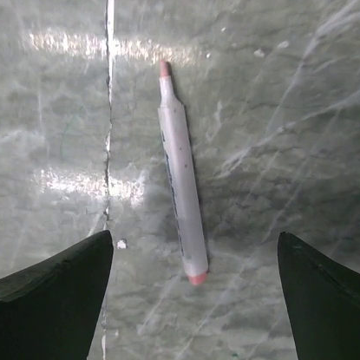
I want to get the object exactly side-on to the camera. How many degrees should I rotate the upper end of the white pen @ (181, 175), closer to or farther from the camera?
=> Turn it farther from the camera by 17 deg
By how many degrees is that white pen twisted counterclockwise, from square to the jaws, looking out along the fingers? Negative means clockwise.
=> 8
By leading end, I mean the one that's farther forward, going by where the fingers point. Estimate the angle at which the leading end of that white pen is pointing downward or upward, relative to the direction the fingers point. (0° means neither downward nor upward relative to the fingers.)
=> Upward by 60 deg
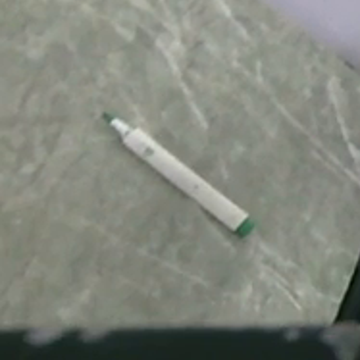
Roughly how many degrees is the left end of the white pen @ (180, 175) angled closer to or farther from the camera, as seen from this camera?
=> Farther from the camera by 6 deg
